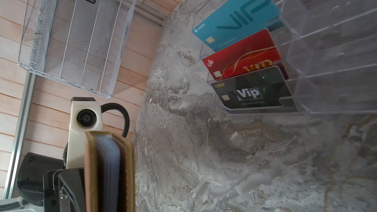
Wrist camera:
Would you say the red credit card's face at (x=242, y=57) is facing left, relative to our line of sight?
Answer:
Yes
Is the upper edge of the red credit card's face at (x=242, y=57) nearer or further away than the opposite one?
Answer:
Nearer
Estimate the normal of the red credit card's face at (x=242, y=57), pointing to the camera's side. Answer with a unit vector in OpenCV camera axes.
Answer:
x=-0.61, y=0.66, z=-0.44
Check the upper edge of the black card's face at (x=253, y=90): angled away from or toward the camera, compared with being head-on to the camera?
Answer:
Toward the camera
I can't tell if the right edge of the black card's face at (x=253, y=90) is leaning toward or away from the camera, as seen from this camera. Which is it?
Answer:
Toward the camera
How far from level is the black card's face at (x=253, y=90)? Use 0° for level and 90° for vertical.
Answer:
60°
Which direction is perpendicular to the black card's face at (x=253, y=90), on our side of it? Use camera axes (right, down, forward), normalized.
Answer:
x=-0.60, y=0.66, z=-0.45
